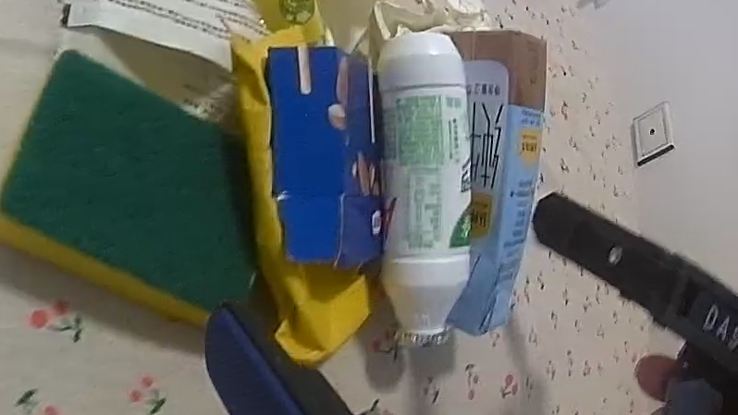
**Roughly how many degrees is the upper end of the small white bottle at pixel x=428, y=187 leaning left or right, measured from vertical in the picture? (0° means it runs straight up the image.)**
1° left

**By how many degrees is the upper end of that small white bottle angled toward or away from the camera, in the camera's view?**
1° toward

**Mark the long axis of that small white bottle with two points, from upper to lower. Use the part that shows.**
x=415, y=31 and x=419, y=344

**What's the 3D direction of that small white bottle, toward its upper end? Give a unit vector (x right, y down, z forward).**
x=-0.02, y=-1.00, z=-0.05

